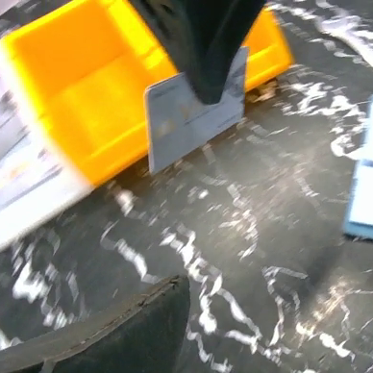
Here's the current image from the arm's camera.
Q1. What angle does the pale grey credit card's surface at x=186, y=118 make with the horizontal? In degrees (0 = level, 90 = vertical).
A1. 90°

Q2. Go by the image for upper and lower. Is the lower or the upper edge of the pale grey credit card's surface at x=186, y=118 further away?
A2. lower

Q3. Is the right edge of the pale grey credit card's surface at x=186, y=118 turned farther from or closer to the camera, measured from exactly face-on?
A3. farther

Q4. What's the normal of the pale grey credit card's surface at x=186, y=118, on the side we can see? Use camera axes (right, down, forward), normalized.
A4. (0.65, 0.51, -0.56)

